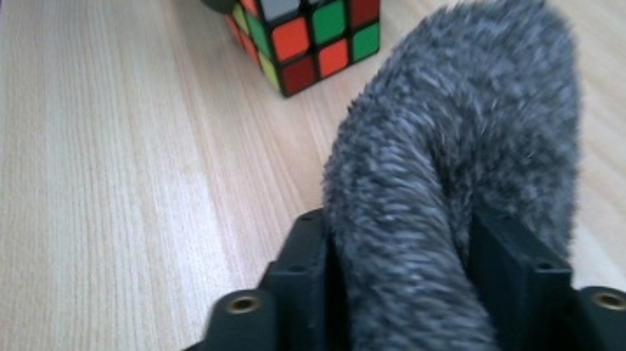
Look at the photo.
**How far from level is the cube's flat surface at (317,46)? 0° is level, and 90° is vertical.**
88 deg.

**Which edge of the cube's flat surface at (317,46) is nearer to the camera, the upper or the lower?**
The upper edge.

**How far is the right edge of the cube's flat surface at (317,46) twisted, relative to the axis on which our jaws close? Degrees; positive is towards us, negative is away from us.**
-35

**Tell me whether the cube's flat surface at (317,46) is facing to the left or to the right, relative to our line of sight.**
Right.

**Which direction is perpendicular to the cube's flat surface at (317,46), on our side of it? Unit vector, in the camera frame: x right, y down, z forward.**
(0.49, 0.66, -0.56)

